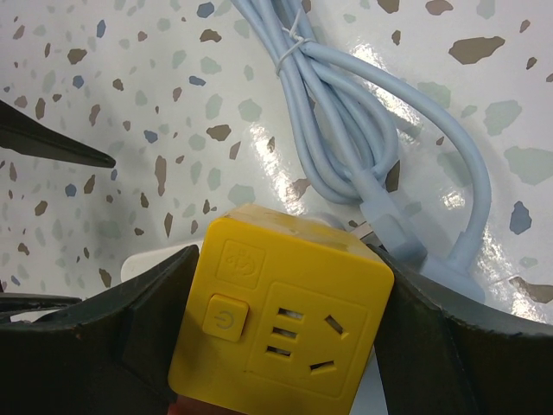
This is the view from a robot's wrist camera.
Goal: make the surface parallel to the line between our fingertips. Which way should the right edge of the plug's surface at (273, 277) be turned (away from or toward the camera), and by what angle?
Turn it away from the camera by 1 degree.
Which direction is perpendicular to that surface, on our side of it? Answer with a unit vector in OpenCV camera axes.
(-0.04, 0.03, -1.00)
